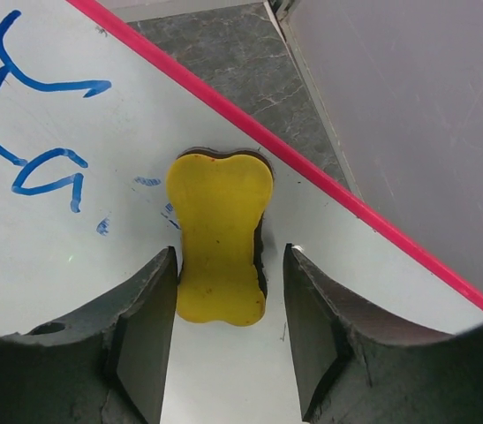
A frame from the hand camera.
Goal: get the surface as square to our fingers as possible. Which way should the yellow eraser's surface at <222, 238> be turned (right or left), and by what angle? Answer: Turn it right by 2°.
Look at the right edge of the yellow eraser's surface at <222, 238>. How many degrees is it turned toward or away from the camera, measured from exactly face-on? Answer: Toward the camera by 3°.
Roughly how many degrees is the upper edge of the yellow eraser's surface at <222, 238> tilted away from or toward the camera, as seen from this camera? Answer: Toward the camera by 17°.
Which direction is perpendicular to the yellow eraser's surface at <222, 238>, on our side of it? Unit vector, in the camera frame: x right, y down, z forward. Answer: x=-0.01, y=0.23, z=-0.97
